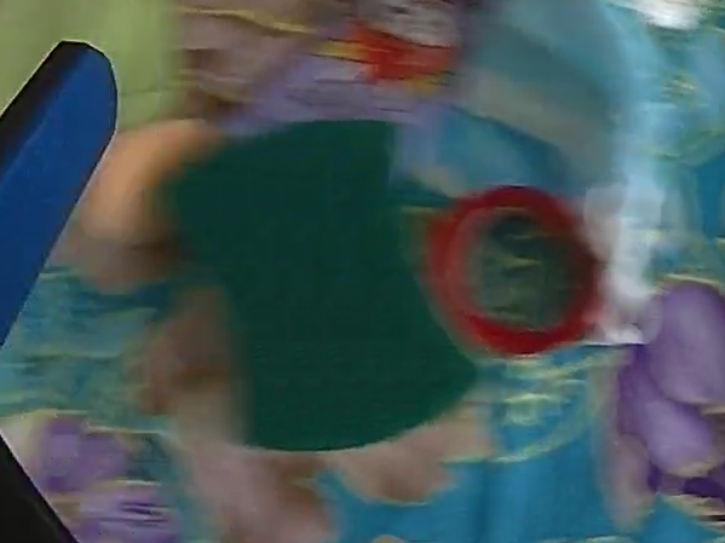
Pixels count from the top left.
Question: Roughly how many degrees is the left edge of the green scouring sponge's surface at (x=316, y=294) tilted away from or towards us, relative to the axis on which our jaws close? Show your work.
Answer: Normal (right, down, forward): (-0.01, 0.07, -1.00)
Line between the fingertips: (1.00, 0.02, -0.07)
Result: Towards us by 3°

